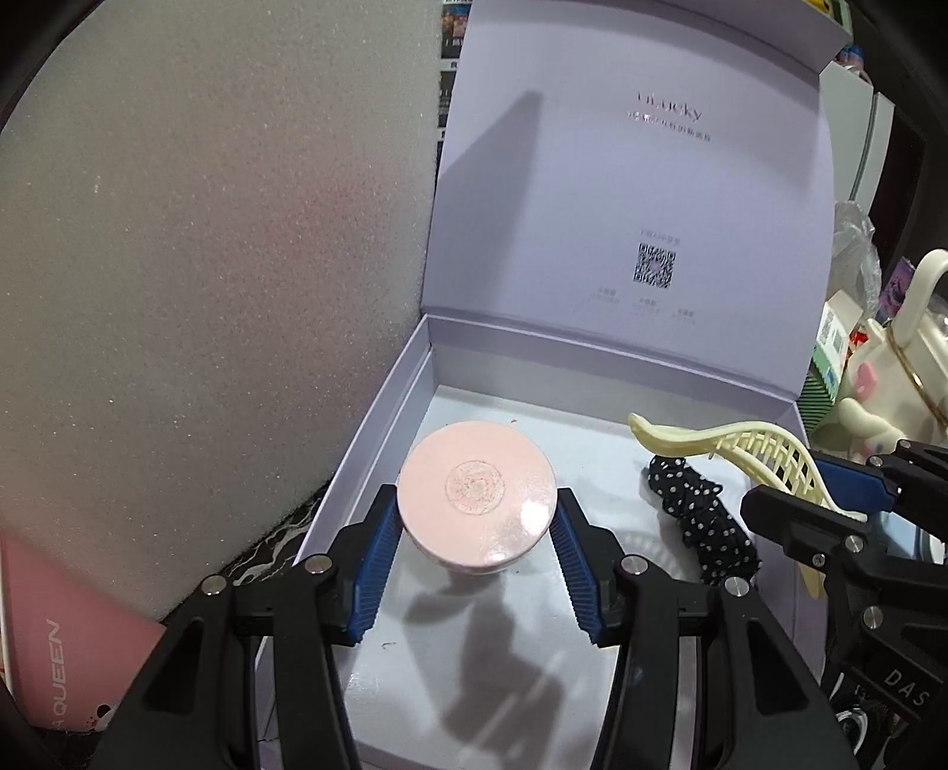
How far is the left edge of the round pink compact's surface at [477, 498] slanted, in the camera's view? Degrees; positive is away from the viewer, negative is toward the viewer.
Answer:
-1
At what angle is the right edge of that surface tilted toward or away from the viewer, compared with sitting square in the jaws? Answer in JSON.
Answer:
{"direction": "toward", "degrees": 1}
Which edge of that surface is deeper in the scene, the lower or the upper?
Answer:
The upper edge
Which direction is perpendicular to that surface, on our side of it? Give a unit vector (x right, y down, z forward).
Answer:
(0.01, -0.59, -0.81)
